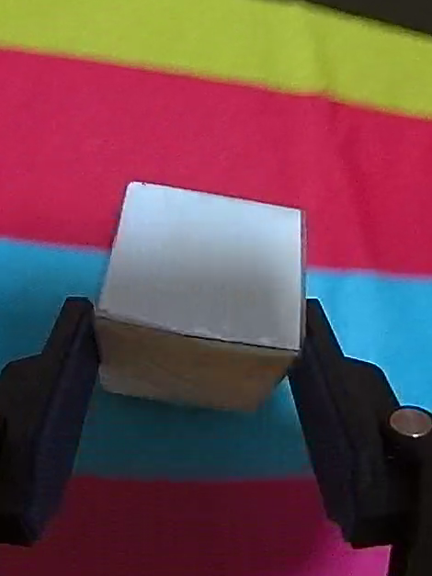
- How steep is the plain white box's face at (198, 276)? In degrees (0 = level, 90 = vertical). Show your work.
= Normal (right, down, forward): x=0.12, y=-0.37, z=-0.92
Up: x=0.28, y=-0.21, z=-0.94
Result: 13°
